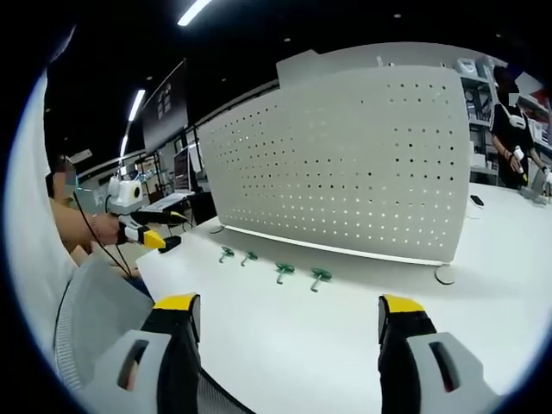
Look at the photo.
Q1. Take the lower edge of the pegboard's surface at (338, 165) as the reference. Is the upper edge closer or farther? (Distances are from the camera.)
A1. Closer.

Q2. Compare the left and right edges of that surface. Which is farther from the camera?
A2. The left edge.

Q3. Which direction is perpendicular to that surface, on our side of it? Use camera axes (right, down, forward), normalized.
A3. [-0.60, 0.36, -0.71]

